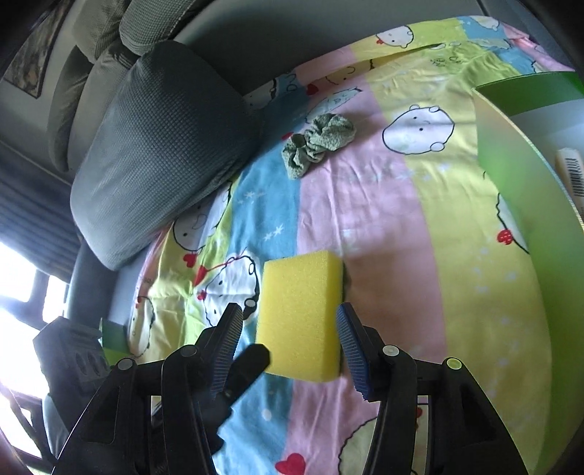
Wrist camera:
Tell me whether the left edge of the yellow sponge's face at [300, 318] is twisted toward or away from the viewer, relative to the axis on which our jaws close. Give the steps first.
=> Normal (right, down, forward): [-0.56, -0.38, -0.74]
Line between the fingertips: [1.00, 0.00, 0.01]
Result: Away from the viewer.
